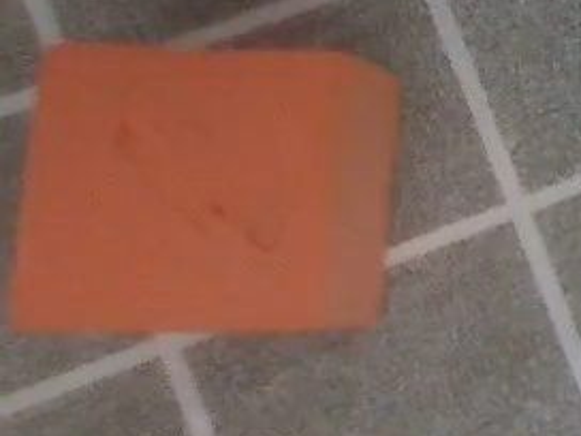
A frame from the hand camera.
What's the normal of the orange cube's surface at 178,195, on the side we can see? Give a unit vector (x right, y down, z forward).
[-0.24, -0.02, -0.97]
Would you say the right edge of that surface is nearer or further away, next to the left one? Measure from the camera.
nearer
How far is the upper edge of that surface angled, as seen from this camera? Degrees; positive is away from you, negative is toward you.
2
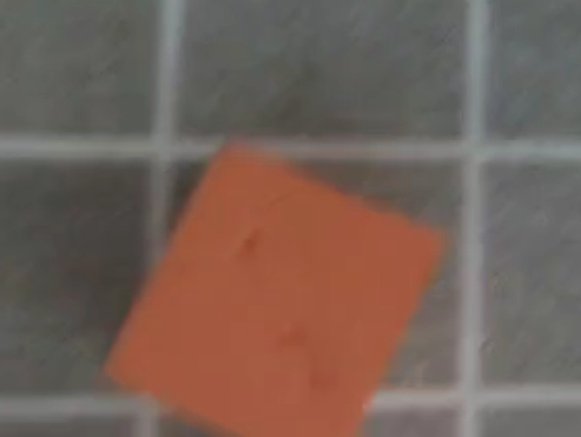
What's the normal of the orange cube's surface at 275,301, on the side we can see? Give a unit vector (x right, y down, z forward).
[0.04, -0.03, -1.00]
